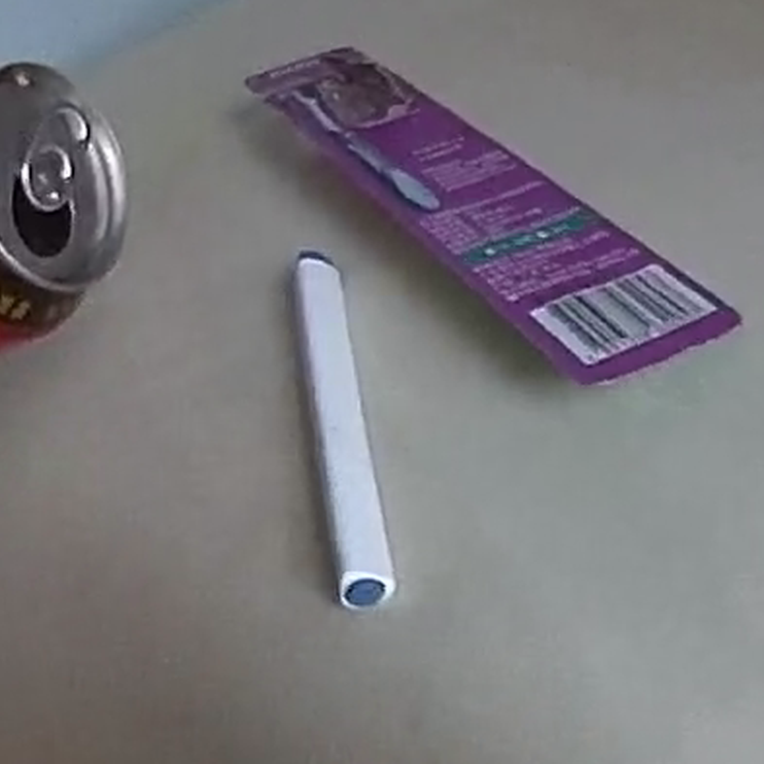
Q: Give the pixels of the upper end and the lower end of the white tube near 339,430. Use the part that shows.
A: 314,251 and 371,608
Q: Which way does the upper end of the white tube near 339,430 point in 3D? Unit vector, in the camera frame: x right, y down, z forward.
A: x=-0.14, y=-0.66, z=0.74
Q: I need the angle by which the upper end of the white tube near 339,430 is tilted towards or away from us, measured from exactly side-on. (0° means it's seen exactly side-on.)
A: 47° away
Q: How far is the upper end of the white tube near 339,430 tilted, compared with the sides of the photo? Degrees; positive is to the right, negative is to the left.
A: -9
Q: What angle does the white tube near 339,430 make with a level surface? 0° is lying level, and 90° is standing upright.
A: 1°
